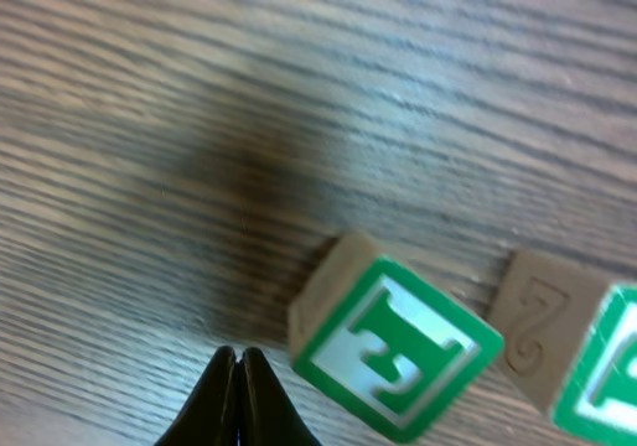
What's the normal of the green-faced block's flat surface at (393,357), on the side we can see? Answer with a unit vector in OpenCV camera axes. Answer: (0.03, 0.11, -0.99)
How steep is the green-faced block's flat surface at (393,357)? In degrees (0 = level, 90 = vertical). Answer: 4 degrees
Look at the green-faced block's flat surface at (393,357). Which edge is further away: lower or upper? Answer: the lower edge
